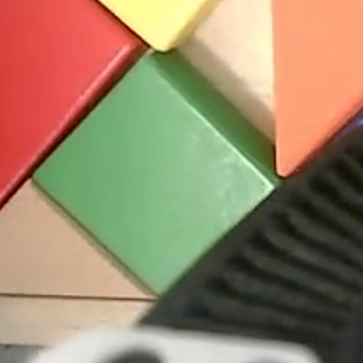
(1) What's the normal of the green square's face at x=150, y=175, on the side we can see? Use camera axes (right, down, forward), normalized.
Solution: x=-0.44, y=0.36, z=-0.82
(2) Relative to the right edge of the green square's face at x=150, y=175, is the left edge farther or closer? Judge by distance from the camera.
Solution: Farther.
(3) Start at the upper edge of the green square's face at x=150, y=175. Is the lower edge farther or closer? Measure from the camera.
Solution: Farther.
